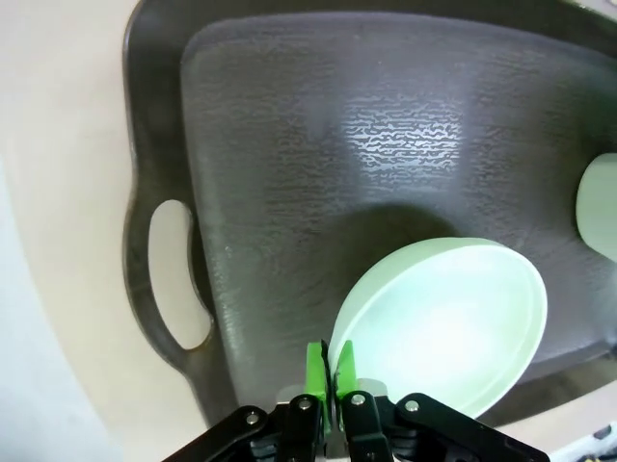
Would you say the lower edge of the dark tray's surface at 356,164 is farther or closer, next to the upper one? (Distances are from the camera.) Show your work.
Normal (right, down, forward): [0.02, 0.34, -0.94]
Result: Farther
